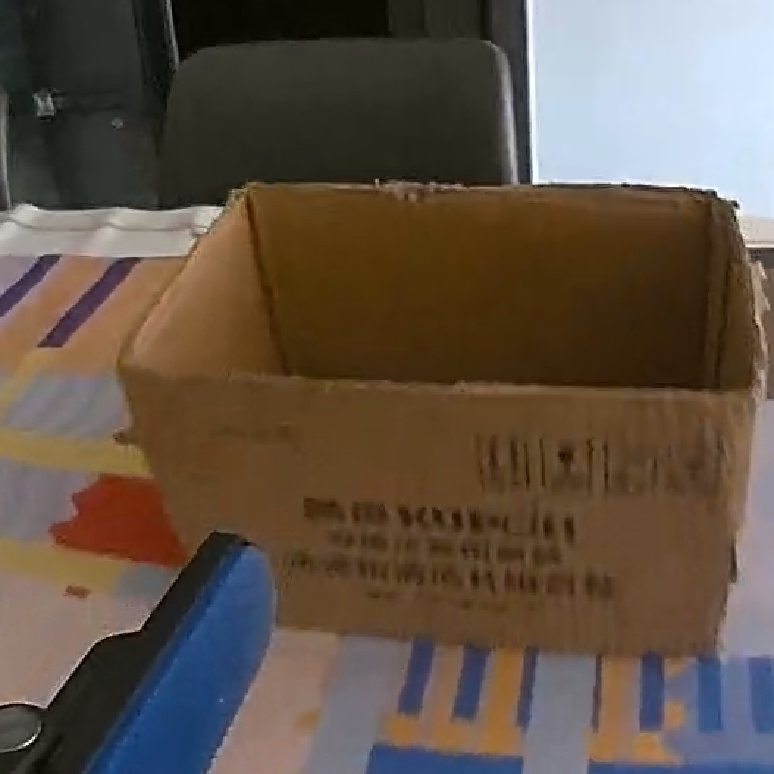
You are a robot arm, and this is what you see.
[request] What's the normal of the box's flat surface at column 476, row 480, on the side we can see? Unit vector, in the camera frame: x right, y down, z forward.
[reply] x=-0.24, y=0.64, z=-0.73
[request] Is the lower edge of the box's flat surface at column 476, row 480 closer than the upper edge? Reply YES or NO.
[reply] NO
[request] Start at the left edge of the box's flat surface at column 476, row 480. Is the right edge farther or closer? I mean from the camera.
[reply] Closer
